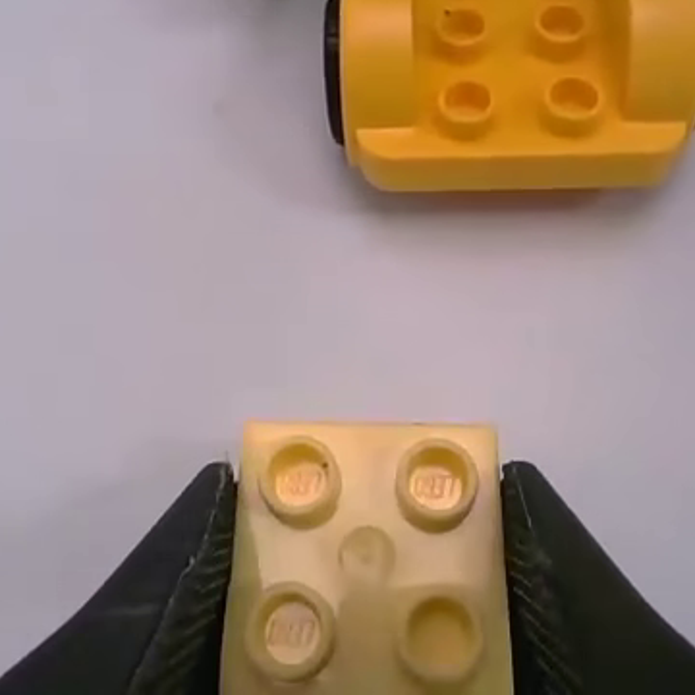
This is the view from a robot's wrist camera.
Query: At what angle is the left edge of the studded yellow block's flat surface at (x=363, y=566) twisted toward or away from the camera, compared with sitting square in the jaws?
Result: away from the camera by 3°
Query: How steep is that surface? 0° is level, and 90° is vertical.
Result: 1°
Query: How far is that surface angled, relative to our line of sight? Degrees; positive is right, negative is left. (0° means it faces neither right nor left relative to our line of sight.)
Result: -2
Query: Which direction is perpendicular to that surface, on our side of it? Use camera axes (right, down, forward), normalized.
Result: x=-0.06, y=-0.38, z=-0.92
